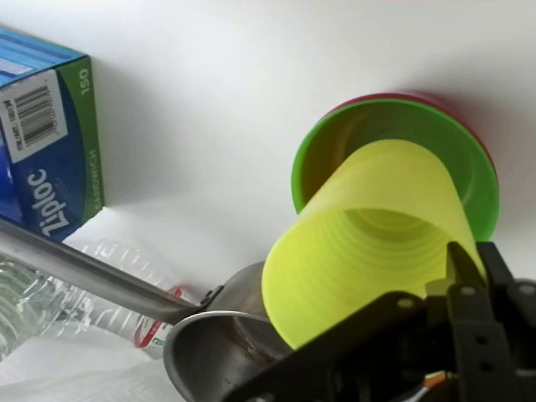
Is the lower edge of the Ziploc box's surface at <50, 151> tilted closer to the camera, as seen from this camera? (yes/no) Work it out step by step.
Normal (right, down, forward): (0.93, 0.29, -0.22)
Result: no

